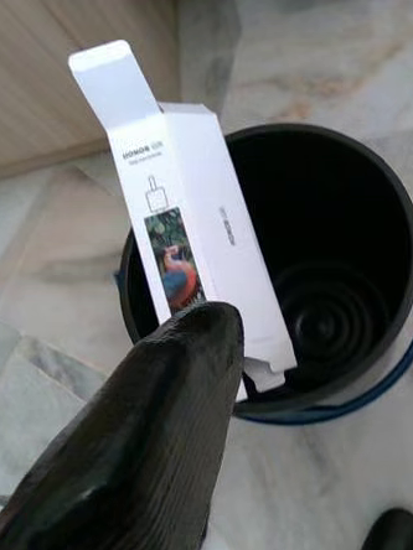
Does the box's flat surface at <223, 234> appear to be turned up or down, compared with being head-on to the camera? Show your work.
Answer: Normal (right, down, forward): x=0.17, y=-0.34, z=-0.93
Result: Up.
